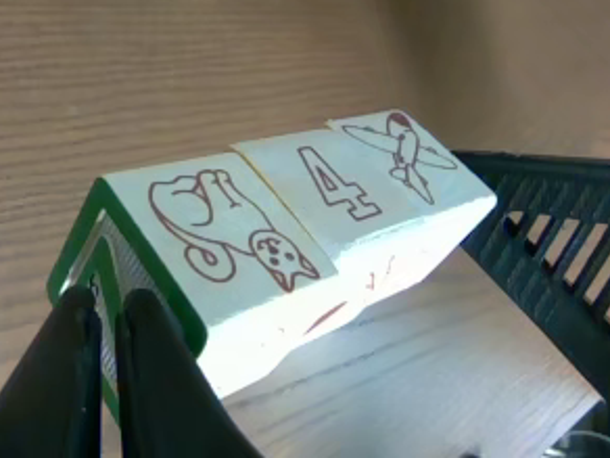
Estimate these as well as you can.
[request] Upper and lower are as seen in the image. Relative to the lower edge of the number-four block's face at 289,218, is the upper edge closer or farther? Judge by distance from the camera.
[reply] farther
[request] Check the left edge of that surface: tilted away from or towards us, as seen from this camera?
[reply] towards us
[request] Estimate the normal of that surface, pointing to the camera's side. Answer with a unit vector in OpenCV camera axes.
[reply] [0.49, -0.64, -0.59]
